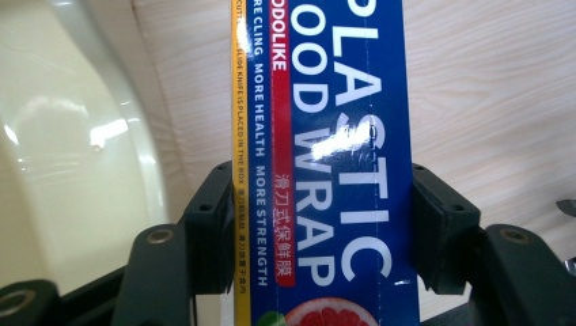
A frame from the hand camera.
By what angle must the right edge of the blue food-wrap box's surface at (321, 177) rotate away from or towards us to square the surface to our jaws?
turn it 3° towards us
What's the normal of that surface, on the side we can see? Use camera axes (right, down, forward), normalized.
[0.06, -0.13, -0.99]
